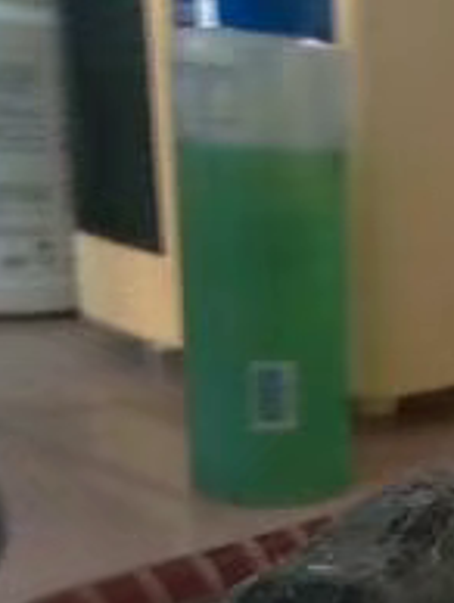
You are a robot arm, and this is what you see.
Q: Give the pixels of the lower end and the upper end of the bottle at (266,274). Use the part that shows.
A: (274,504) and (258,31)
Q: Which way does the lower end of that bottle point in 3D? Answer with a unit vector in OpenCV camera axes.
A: [0.01, 0.99, 0.17]
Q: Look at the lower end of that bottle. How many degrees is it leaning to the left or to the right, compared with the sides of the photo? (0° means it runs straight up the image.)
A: 2° right.
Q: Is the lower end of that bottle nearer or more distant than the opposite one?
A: More distant.
